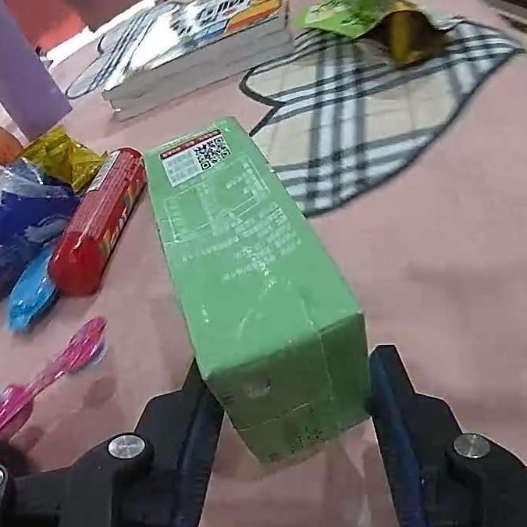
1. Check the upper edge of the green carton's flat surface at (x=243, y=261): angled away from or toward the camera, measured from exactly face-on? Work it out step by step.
Normal (right, down, forward): (-0.29, -0.61, -0.74)
Result: away from the camera
